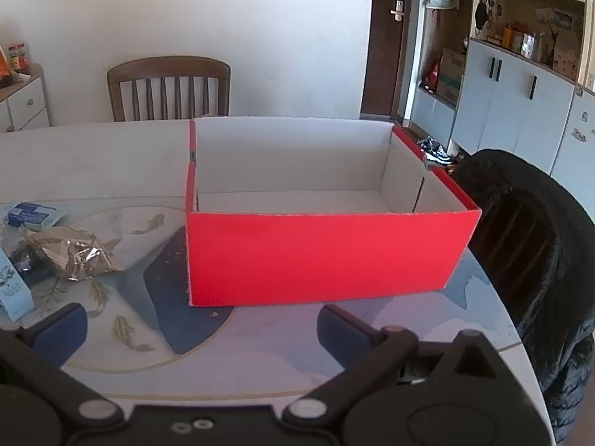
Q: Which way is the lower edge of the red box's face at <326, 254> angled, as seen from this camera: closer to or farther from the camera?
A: farther
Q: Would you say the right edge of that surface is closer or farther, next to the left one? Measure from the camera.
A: farther
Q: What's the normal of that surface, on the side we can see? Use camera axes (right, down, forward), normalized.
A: x=0.20, y=0.63, z=-0.75
